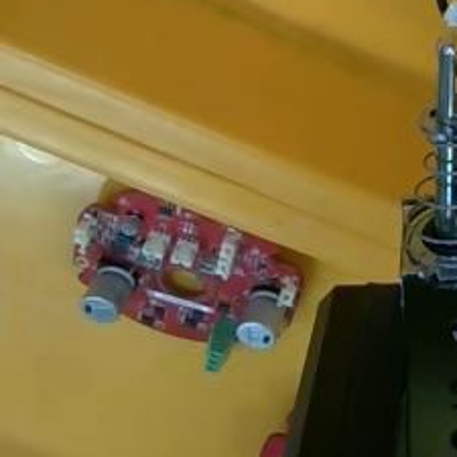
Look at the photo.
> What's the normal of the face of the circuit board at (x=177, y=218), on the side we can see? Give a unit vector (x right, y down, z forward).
x=-0.29, y=0.75, z=-0.60
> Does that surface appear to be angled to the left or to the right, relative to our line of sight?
to the left
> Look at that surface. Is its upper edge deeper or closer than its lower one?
closer
